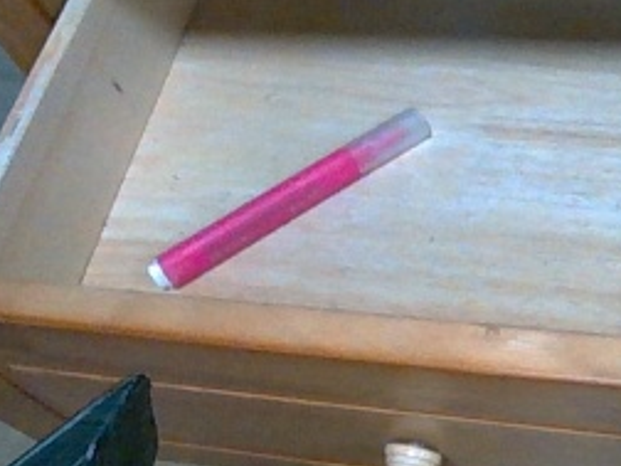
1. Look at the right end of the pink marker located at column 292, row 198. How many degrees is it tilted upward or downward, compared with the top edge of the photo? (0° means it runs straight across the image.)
Up by 31 degrees
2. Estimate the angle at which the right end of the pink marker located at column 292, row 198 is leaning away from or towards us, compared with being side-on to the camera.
Away by 1 degree
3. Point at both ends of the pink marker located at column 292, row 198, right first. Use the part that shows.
column 424, row 118 and column 154, row 282
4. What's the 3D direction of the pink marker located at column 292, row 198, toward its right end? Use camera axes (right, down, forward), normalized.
x=0.85, y=-0.53, z=0.02
